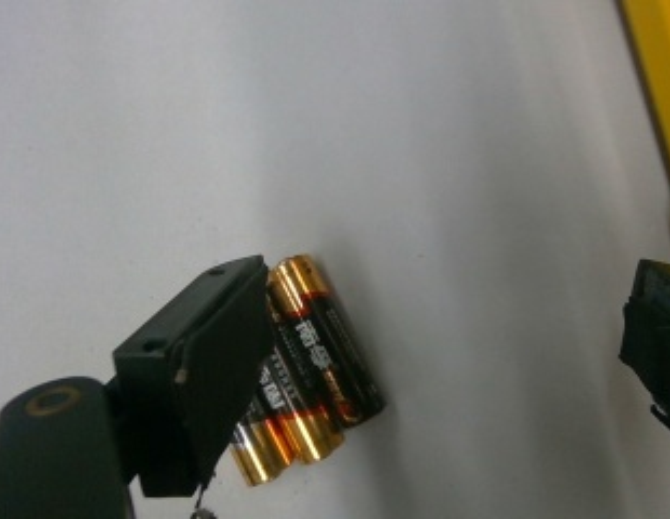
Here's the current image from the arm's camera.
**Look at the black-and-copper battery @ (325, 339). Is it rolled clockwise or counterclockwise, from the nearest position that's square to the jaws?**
Counterclockwise.

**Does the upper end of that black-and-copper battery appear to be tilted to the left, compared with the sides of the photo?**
Yes.

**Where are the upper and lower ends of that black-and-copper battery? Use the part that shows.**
(284, 260) and (367, 419)

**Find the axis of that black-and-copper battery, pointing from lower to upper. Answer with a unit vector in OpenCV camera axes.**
x=-0.46, y=-0.87, z=0.18

